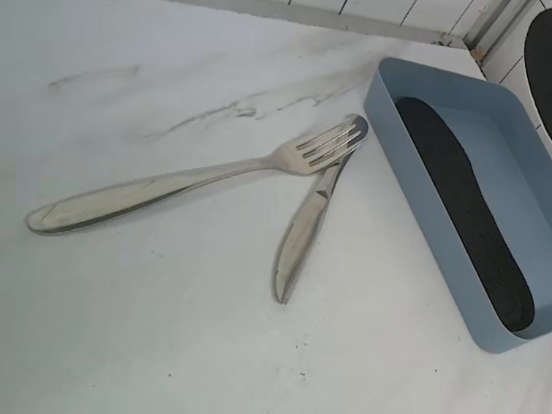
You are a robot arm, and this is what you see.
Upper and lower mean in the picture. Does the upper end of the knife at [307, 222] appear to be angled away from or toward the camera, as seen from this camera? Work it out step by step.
Ends: upper [342, 147]; lower [271, 300]
Axis, lower to upper (right, down, forward): (0.35, -0.69, 0.64)
Result: Away from the camera

